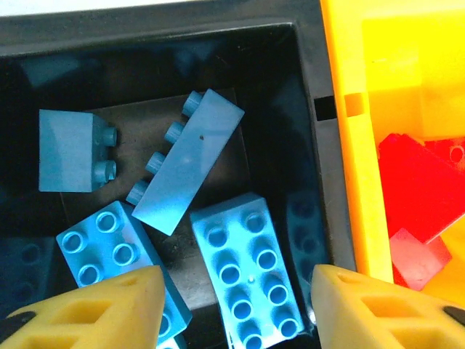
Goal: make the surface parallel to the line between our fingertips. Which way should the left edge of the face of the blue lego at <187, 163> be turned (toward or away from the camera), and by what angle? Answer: Turn it away from the camera by 14 deg
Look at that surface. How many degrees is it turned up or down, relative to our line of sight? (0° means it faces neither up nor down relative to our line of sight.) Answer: Down by 3 deg
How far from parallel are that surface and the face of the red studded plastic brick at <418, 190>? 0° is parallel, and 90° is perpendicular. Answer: 50 deg
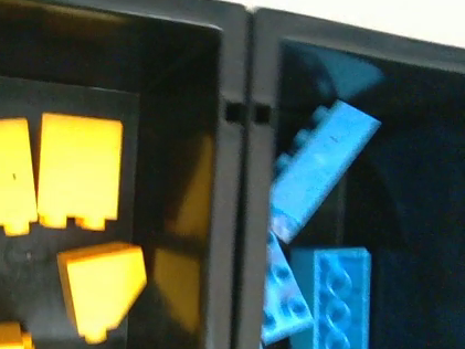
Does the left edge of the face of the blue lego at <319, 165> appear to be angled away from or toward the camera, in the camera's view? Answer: Toward the camera
